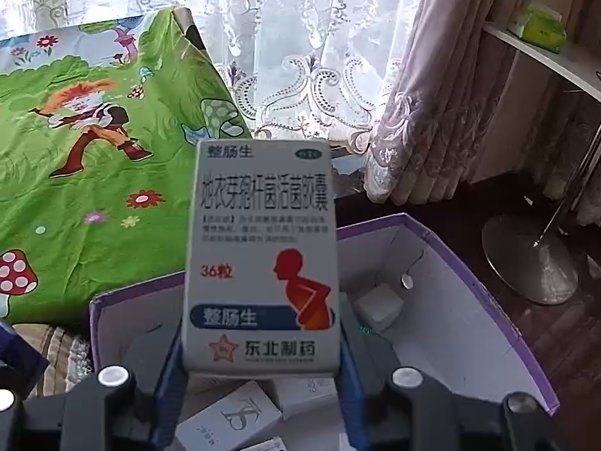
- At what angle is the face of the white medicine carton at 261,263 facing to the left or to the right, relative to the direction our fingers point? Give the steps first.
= Normal (right, down, forward): x=0.06, y=-0.33, z=-0.94
Fingers: x=-0.09, y=-0.32, z=0.94
Result: 2 degrees left
